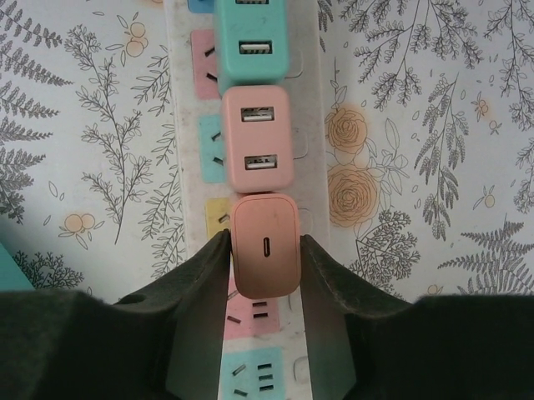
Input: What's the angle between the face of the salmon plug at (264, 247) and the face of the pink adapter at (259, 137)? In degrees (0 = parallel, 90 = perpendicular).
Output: 2°.
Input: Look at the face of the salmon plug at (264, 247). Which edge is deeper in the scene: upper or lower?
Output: Lower.
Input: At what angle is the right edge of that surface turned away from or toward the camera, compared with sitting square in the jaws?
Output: Away by 8°.
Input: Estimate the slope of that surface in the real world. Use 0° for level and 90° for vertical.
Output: 2°.
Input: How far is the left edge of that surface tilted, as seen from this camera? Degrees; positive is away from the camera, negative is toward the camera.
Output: -7
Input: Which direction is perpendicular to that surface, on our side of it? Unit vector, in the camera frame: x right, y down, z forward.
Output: [0.13, 0.10, -0.99]
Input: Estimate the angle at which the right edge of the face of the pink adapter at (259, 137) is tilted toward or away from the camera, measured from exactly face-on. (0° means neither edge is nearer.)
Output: Away by 8°.
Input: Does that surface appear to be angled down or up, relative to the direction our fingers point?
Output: Up.
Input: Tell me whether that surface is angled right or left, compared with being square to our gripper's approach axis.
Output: Right.
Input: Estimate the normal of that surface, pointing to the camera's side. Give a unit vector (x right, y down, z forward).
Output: [0.17, 0.10, -0.98]
